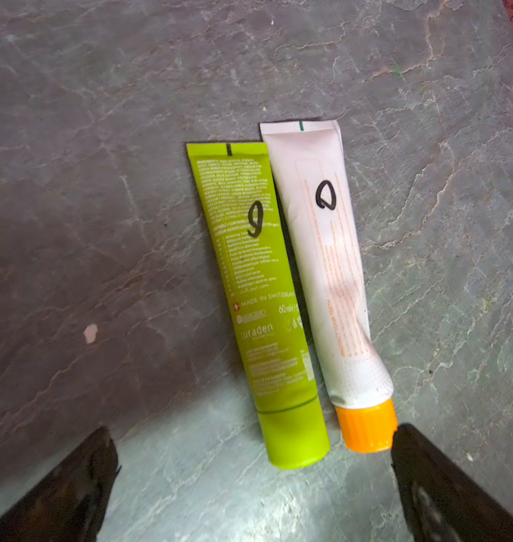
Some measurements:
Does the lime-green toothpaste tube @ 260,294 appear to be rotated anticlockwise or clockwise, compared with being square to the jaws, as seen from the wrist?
Anticlockwise.
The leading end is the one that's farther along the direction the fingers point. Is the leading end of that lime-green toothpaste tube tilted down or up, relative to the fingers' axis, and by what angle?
47 degrees up.
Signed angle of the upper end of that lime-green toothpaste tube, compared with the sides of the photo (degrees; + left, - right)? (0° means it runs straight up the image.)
13
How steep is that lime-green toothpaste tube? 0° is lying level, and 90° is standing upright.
8 degrees.
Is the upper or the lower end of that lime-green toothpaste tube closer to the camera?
Lower.
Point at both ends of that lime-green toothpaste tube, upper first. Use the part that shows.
223,134 and 301,467
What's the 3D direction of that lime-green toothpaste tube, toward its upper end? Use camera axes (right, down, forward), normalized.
x=-0.24, y=-0.94, z=0.26
